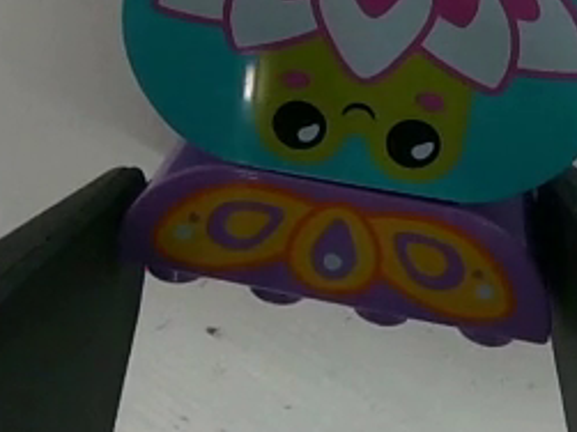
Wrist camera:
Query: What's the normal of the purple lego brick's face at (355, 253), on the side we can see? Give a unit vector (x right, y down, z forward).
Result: (-0.21, 0.51, -0.84)
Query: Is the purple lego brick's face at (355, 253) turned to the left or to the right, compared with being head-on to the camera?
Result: to the left
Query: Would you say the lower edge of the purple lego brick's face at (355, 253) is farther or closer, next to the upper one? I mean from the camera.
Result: farther
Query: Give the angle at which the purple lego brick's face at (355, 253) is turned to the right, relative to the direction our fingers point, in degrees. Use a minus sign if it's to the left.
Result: -8
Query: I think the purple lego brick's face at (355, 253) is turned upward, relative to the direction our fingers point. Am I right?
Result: yes
